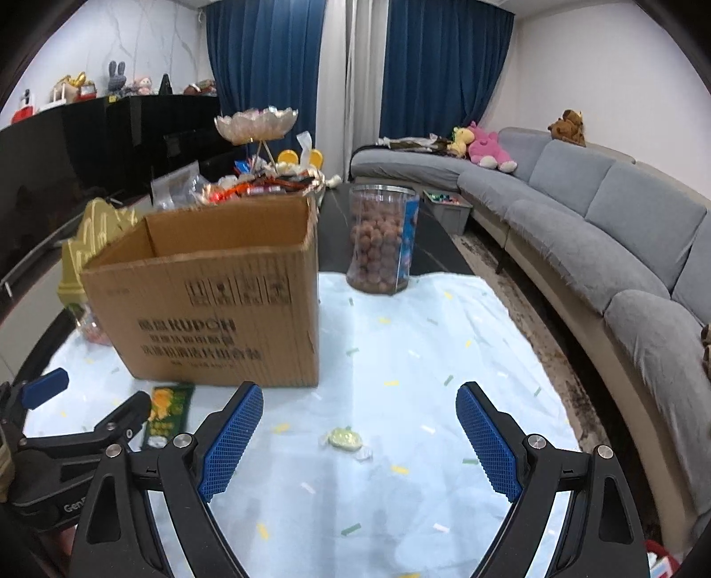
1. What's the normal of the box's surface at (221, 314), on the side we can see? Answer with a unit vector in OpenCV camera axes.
x=0.09, y=0.57, z=-0.82
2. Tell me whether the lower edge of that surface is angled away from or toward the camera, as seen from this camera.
Away from the camera.
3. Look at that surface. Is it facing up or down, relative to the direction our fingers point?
Down.
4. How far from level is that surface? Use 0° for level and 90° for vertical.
89 degrees.
